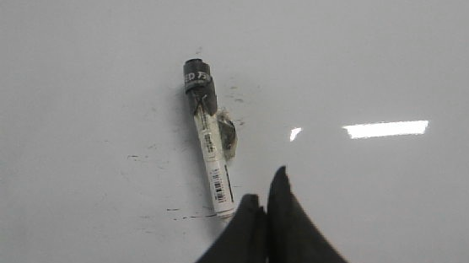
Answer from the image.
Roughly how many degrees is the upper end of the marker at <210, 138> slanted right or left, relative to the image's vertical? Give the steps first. Ends: upper <194, 58>; lower <225, 217>
Result: 11 degrees left
